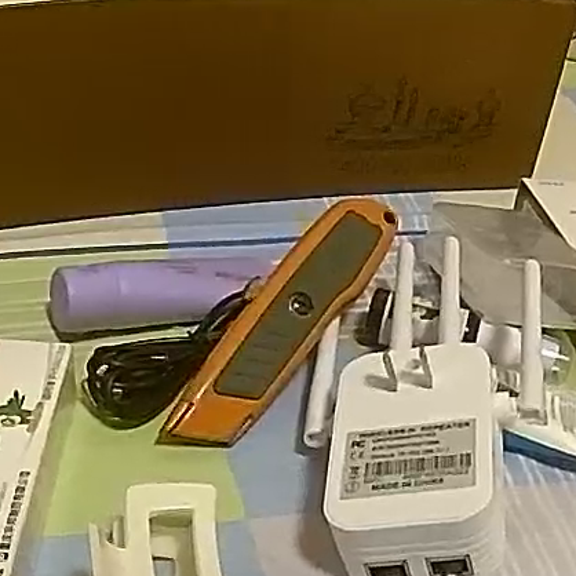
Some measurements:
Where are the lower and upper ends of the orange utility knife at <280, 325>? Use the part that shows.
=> <180, 451> and <380, 199>
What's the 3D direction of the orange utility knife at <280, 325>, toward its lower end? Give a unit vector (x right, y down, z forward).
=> x=-0.53, y=0.67, z=-0.52
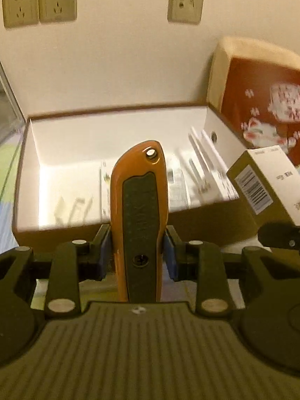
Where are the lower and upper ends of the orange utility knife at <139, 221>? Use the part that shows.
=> <135, 302> and <142, 140>
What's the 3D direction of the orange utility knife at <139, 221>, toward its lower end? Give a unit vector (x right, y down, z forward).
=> x=-0.04, y=0.99, z=0.17
